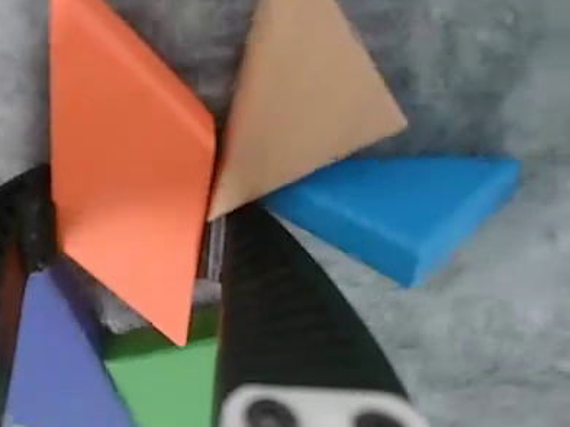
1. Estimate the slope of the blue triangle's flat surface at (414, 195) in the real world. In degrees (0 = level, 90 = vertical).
85 deg.
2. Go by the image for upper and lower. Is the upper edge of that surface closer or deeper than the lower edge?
Deeper.
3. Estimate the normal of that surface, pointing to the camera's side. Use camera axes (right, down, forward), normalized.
[-0.01, -0.78, -0.63]
